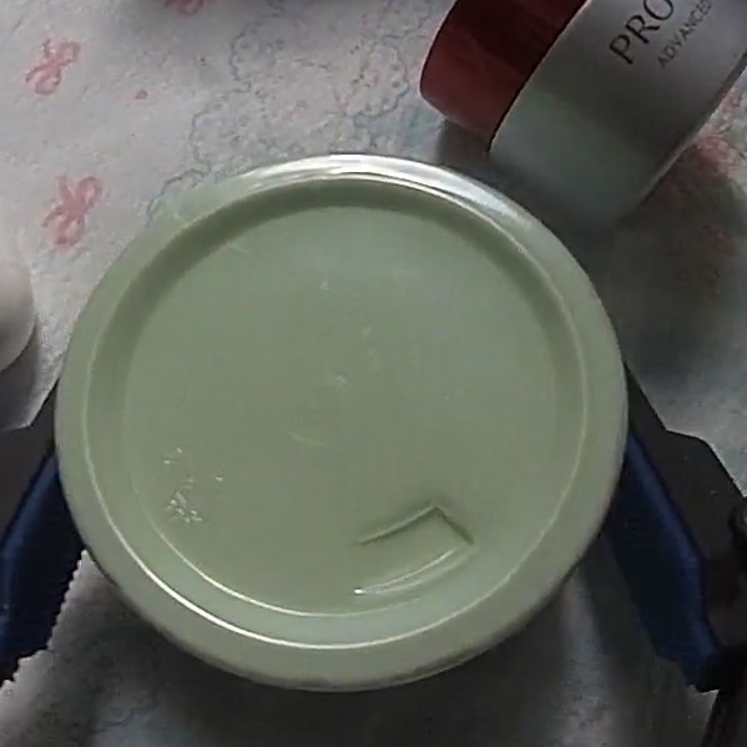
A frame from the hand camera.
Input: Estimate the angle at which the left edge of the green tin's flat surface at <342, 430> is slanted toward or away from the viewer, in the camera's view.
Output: 7° away from the viewer
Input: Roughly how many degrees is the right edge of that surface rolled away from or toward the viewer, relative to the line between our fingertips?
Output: 7° toward the viewer
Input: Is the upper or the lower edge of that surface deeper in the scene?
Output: the upper edge
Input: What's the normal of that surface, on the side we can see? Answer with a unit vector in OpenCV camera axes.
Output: [-0.08, -0.32, -0.94]
